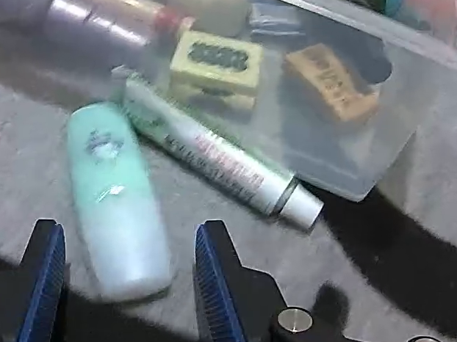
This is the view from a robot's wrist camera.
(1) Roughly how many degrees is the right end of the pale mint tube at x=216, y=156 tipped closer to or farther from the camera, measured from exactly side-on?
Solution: Closer by 13 deg.
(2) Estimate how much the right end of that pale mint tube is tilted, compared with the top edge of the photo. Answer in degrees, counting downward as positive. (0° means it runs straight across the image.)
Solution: 33
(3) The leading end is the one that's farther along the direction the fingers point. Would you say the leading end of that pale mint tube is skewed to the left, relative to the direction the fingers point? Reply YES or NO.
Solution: YES
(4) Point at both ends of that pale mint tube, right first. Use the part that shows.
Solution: x=315, y=221 and x=116, y=91
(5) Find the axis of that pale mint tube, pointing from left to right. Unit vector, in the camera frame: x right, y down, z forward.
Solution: [0.82, 0.54, -0.16]
